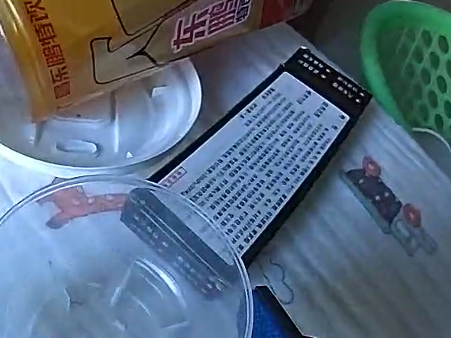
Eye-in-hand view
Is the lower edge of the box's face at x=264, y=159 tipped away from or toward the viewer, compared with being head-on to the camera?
toward
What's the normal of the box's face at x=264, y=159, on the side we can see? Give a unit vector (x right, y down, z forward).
[0.33, -0.57, -0.75]
